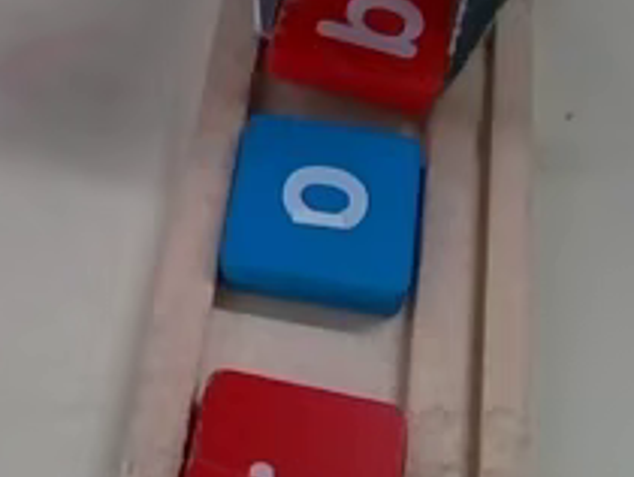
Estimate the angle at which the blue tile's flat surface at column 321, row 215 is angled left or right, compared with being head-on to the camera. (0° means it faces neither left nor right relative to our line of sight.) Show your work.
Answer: Normal (right, down, forward): x=0.09, y=-0.46, z=-0.88
Result: Right by 6°
